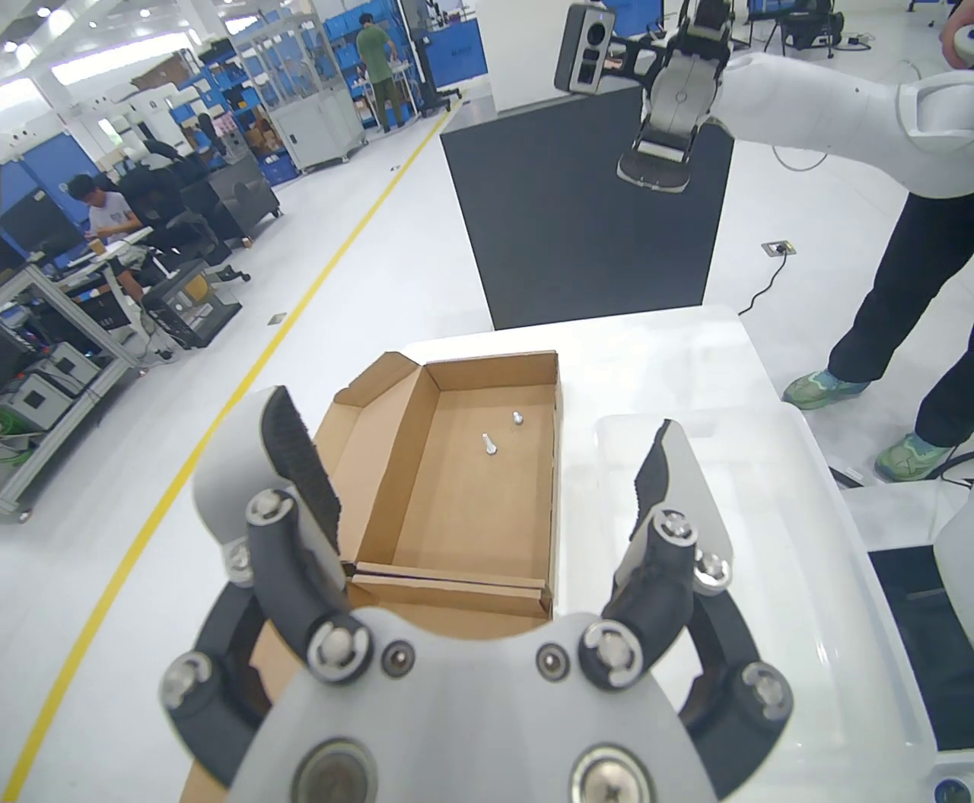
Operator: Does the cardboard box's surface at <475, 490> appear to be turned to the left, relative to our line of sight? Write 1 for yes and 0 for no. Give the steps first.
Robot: Normal (right, down, forward): x=-0.25, y=-0.62, z=-0.74
Result: 1
